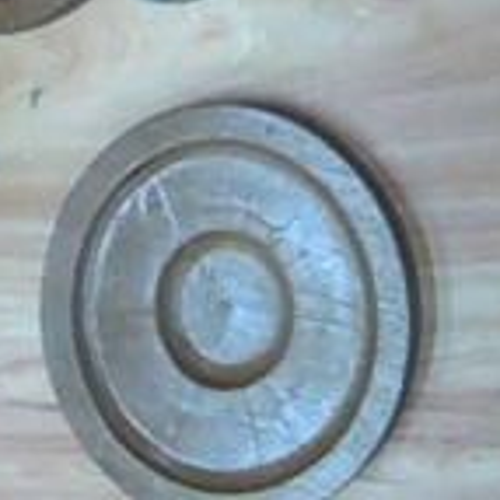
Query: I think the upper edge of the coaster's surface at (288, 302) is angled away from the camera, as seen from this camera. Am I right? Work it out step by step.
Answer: Normal (right, down, forward): [-0.38, 0.11, -0.92]
Result: no
